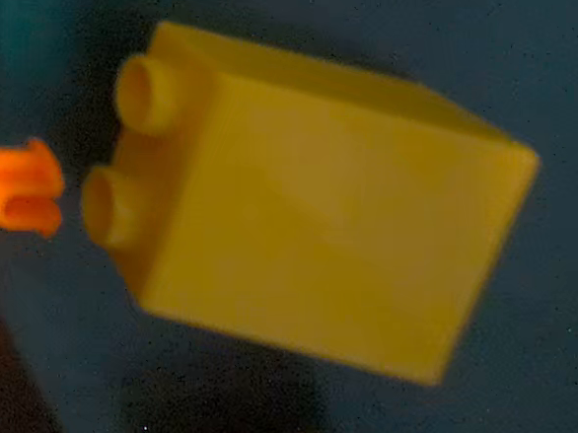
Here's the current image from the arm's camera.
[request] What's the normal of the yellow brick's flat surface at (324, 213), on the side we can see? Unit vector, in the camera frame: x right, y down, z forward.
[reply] [0.48, 0.51, -0.71]
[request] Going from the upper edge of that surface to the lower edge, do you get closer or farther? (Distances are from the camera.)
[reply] farther
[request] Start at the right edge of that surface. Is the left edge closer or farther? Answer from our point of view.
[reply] closer
